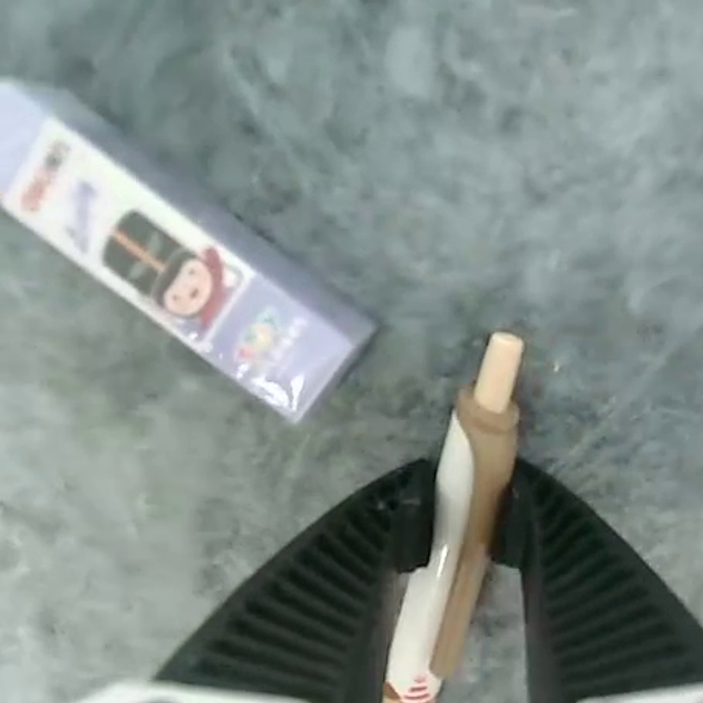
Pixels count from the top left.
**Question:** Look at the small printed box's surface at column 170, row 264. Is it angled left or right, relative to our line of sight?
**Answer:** Left.

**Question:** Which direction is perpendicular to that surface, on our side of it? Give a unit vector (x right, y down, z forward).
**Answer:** (-0.27, 0.22, -0.94)

